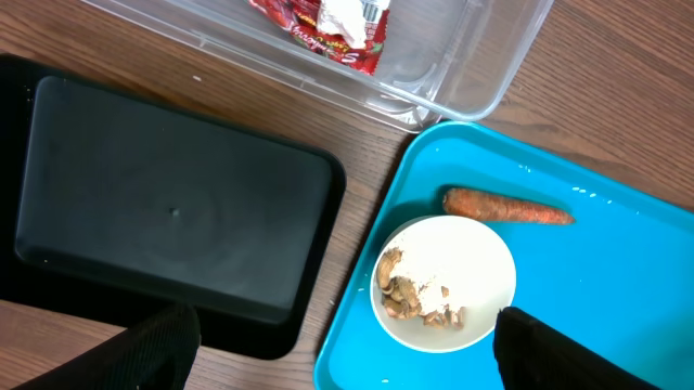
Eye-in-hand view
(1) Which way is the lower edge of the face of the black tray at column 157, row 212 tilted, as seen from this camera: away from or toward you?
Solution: Away from me.
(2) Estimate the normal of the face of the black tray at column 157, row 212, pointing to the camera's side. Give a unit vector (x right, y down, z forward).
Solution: x=0.05, y=0.20, z=-0.98
